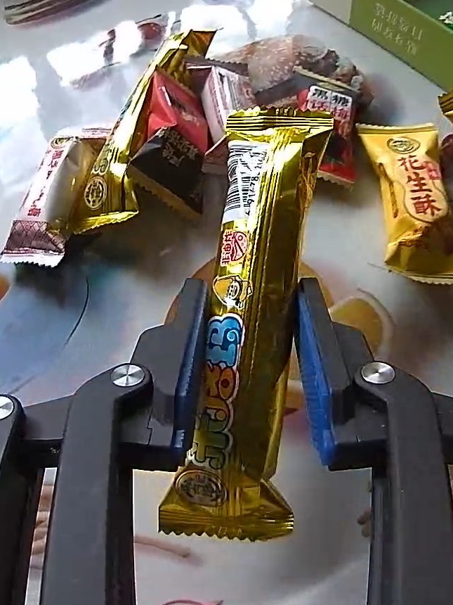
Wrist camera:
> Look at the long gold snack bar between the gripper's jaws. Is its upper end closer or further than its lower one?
Further
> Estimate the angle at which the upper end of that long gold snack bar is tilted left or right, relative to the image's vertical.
Right by 8 deg
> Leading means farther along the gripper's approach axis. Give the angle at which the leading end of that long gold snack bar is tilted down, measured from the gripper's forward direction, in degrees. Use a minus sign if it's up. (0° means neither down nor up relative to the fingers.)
-47
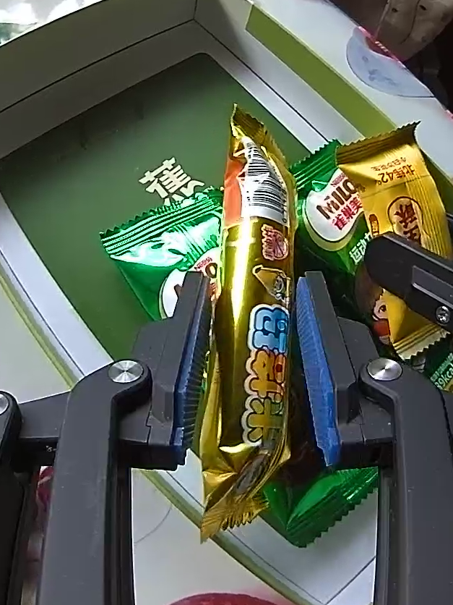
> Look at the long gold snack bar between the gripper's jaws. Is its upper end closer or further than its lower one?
Further
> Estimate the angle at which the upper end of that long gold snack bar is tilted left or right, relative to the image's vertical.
Right by 4 deg
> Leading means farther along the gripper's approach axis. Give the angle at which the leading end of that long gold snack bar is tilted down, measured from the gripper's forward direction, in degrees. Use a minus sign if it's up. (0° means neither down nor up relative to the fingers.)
-40
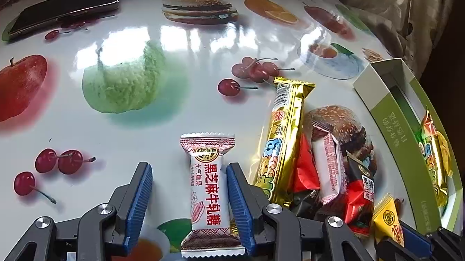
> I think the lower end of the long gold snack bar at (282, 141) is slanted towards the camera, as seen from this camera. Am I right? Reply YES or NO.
YES
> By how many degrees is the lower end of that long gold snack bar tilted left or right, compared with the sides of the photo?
Left by 12 deg
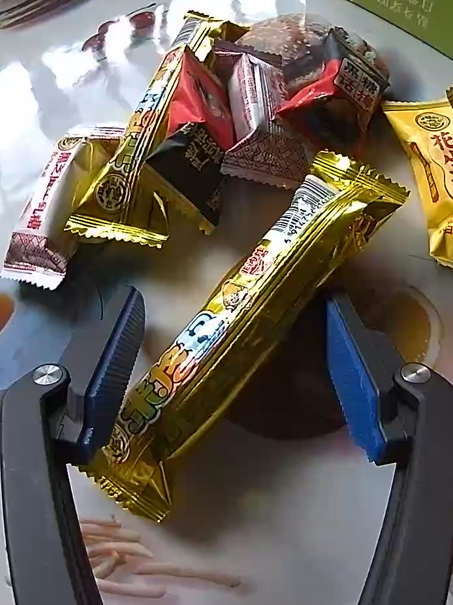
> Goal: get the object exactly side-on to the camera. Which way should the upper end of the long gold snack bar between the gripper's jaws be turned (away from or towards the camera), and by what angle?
0 deg
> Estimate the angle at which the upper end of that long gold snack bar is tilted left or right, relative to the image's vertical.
Right by 39 deg
